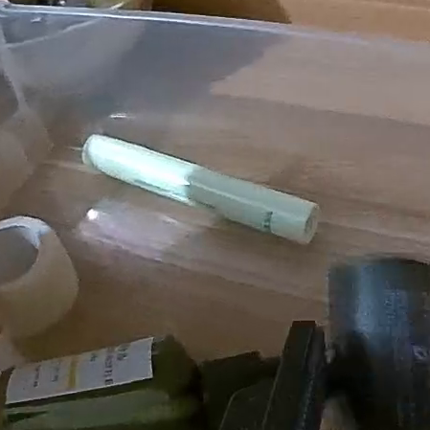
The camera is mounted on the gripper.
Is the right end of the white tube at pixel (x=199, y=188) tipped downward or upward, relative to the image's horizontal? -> down
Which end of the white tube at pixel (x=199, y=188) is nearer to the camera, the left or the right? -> right
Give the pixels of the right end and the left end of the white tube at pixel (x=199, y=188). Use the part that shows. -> (x=316, y=228) and (x=83, y=146)
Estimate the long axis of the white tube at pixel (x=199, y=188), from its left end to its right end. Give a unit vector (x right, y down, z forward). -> [0.84, 0.30, -0.45]
